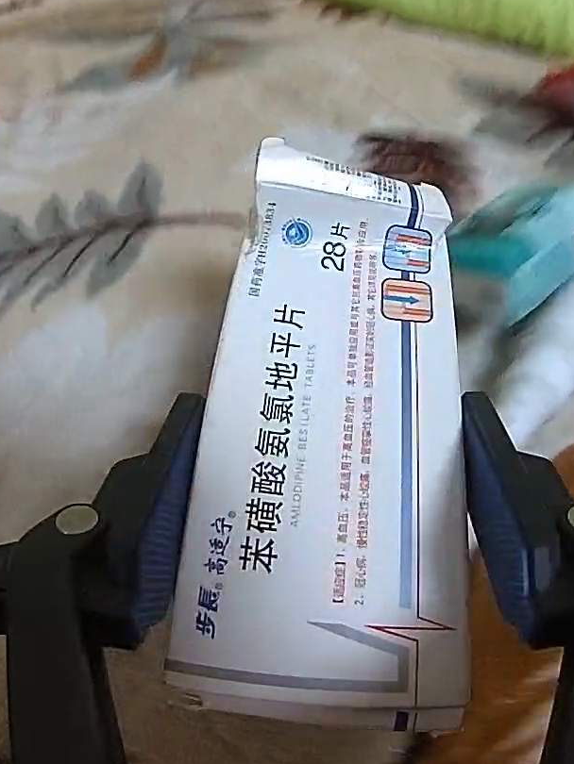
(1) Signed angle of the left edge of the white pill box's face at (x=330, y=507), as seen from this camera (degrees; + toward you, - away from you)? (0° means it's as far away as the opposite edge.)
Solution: 5
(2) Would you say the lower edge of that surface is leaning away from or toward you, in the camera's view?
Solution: toward
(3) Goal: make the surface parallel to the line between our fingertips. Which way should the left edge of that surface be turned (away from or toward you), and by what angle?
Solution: turn it away from me by 4°
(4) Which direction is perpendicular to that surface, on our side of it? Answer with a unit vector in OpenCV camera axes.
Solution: x=0.03, y=-0.50, z=-0.86
